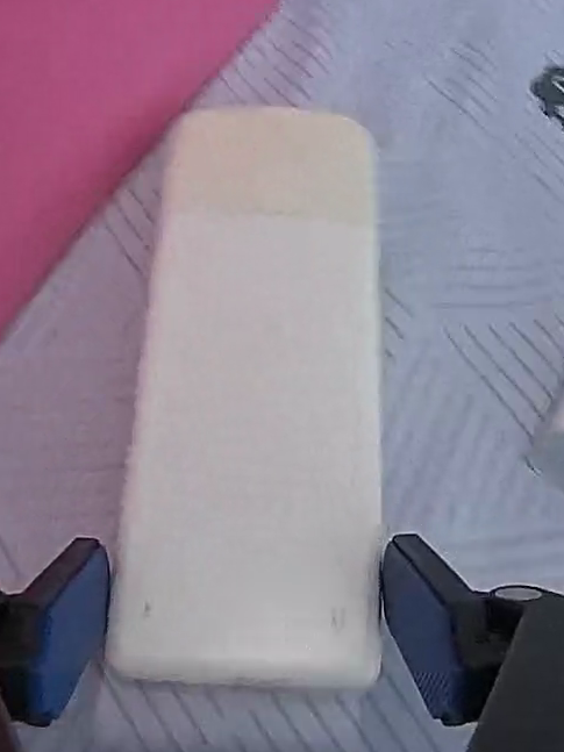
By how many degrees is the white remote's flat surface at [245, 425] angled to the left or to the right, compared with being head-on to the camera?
0 degrees
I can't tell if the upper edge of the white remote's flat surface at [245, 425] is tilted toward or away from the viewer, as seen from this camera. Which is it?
away
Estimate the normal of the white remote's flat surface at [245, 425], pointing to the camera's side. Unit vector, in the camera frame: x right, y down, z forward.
[0.03, -0.49, -0.87]
